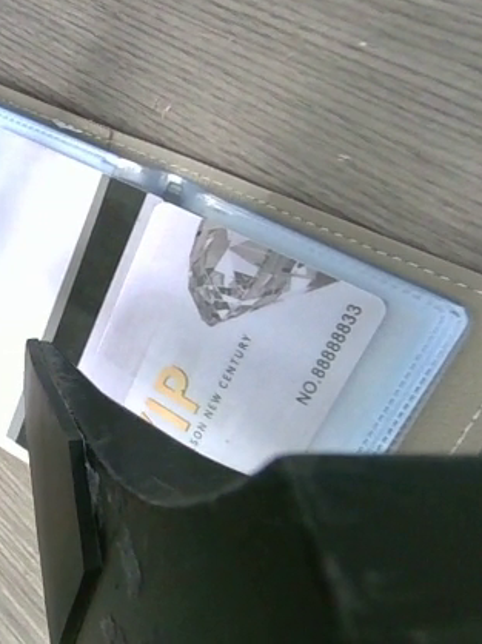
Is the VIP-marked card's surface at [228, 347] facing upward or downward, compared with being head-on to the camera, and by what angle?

9° down.

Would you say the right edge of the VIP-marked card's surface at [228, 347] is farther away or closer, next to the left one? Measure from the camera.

Closer.

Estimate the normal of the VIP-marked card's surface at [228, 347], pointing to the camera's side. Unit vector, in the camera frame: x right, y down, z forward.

x=-0.36, y=0.12, z=-0.93

